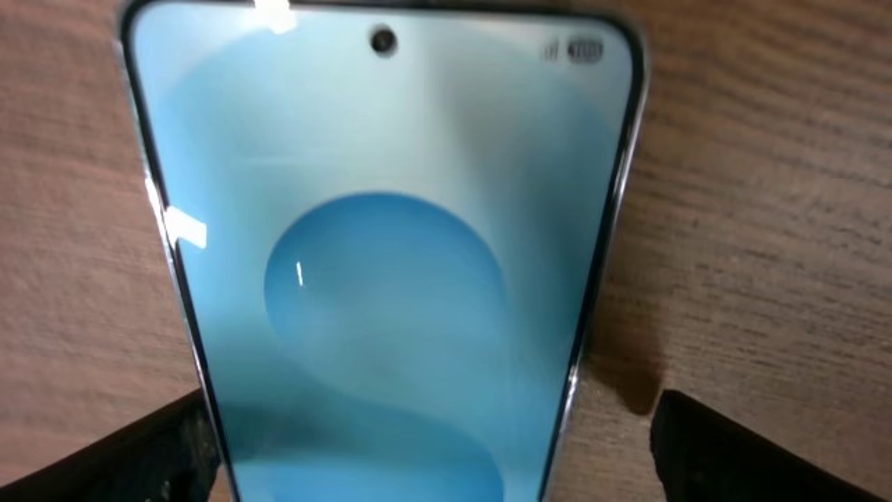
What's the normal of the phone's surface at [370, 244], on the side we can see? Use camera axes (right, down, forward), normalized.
(0.04, 0.41, -0.91)
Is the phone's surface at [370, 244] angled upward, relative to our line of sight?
Nope
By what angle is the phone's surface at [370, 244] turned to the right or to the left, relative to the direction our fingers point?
Right by 2 degrees
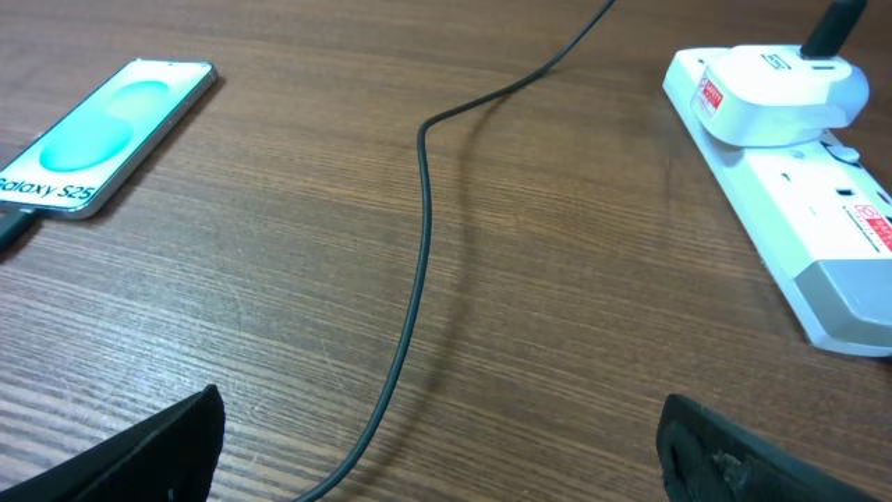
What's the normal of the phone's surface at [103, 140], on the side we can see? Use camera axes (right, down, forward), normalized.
(-0.02, -0.63, -0.78)
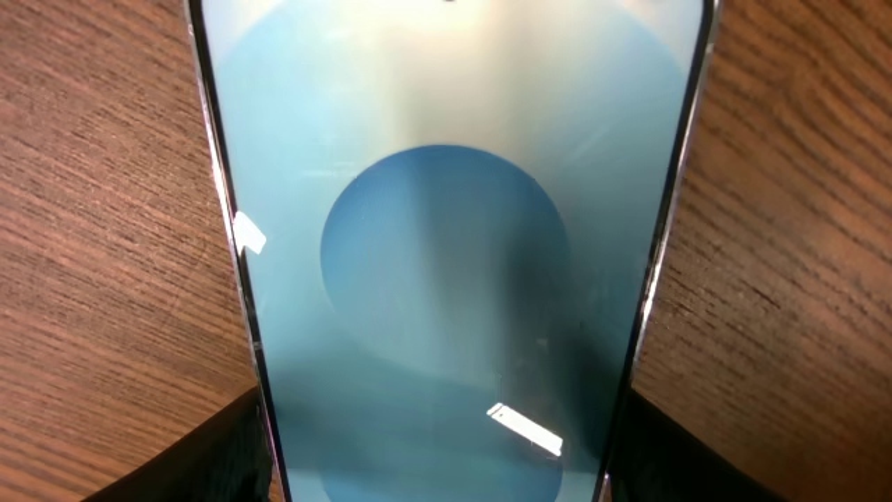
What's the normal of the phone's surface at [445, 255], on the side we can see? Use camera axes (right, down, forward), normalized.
(0.02, 0.28, -0.96)
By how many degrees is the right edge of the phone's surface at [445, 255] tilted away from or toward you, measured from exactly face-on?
Away by 1 degree
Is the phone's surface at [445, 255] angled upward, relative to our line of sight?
Nope
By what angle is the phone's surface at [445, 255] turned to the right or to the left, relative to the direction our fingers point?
Right by 1 degree
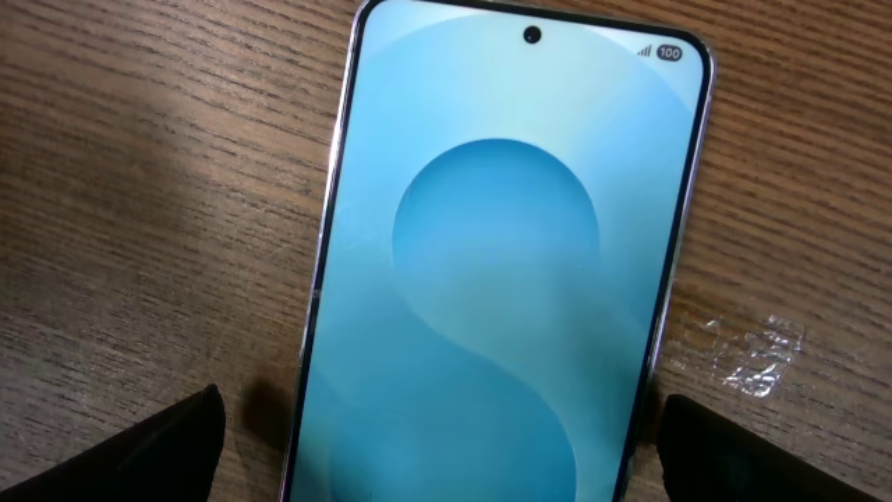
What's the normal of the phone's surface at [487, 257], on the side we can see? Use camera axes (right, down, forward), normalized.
(-0.09, 0.06, -0.99)
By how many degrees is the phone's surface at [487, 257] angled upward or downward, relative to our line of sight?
Down by 4 degrees
